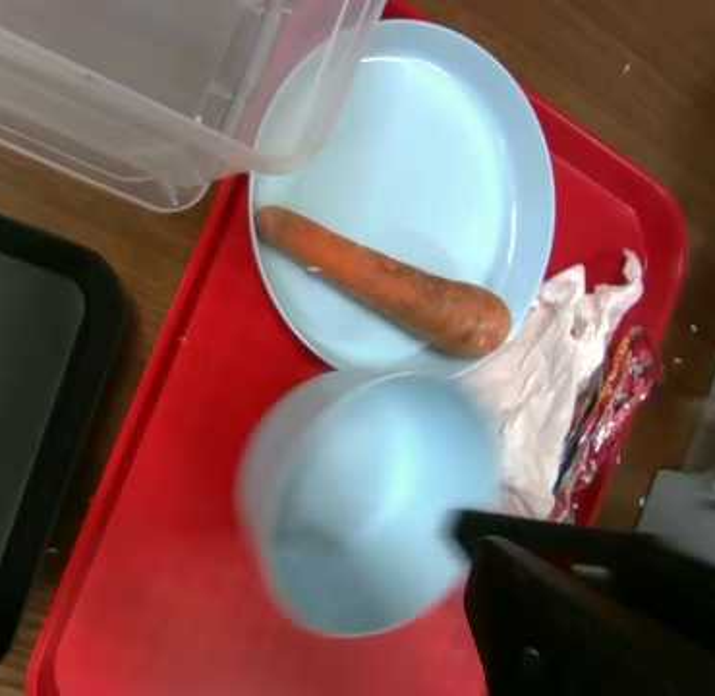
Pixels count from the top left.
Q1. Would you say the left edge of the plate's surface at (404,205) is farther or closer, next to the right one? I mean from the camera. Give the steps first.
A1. Normal (right, down, forward): (0.54, 0.05, -0.84)
Result: Closer

